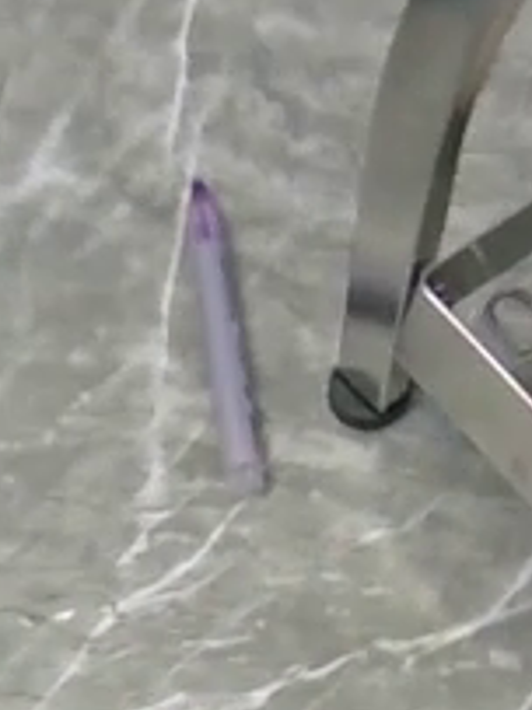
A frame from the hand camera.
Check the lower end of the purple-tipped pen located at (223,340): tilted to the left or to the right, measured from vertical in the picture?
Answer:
Right.
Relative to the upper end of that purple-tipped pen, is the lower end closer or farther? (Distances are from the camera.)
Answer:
Closer.
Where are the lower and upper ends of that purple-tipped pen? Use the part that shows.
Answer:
(248,493) and (196,179)
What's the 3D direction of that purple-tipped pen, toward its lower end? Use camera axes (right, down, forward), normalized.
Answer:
(0.17, 0.84, -0.51)
